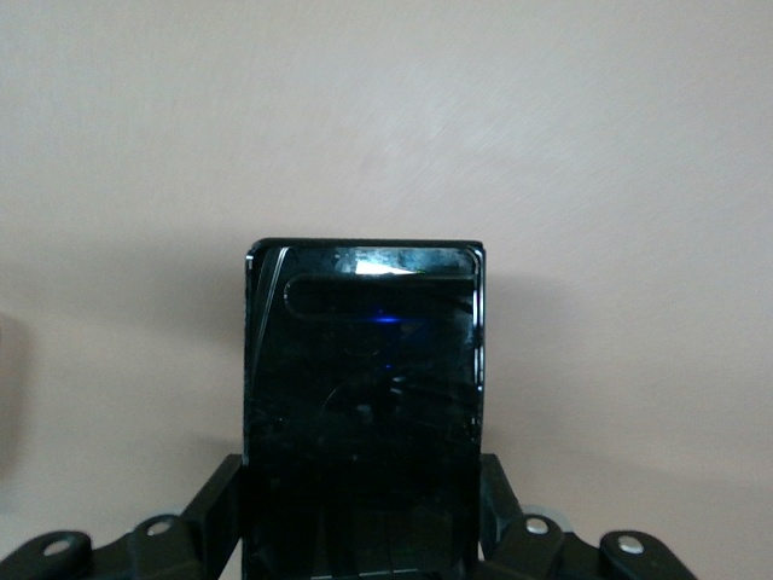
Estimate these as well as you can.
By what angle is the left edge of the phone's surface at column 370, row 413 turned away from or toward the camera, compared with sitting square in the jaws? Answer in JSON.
{"direction": "toward", "degrees": 1}
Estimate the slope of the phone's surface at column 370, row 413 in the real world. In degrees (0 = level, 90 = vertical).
10°
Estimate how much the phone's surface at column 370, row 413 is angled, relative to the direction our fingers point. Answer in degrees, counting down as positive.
-6
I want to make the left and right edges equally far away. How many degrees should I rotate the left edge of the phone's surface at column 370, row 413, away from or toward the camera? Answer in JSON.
{"turn": "toward", "degrees": 2}
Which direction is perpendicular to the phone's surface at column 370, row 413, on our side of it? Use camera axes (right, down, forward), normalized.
(0.00, -0.02, -1.00)
